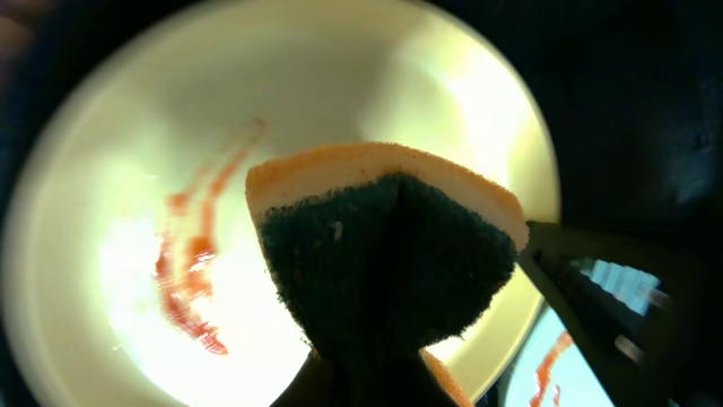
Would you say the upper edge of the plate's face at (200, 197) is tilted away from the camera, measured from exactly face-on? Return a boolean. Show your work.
Normal (right, down, forward): (0.35, 0.27, -0.90)
Result: False
